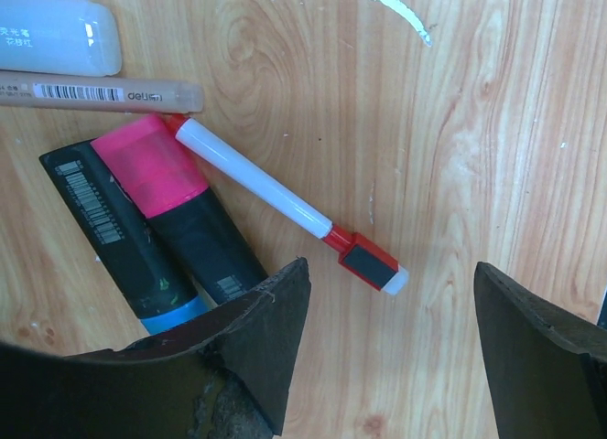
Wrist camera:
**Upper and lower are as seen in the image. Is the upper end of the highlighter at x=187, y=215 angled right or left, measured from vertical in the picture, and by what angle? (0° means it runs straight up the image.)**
Left by 37°.

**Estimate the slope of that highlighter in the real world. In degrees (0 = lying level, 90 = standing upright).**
2°.

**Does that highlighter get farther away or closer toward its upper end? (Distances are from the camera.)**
Closer.

